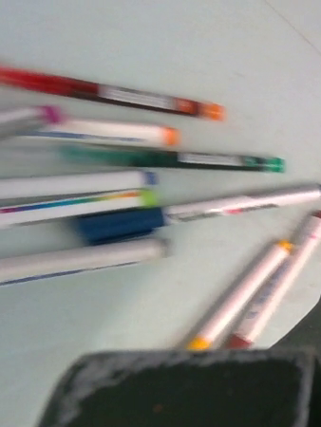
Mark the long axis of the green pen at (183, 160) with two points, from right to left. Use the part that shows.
(284, 165) and (60, 153)
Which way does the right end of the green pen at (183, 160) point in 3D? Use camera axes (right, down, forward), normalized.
x=1.00, y=-0.01, z=0.04
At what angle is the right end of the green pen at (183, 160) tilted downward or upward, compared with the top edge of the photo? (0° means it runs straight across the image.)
down by 3°
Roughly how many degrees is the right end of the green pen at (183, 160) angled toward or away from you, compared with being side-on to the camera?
away by 5°
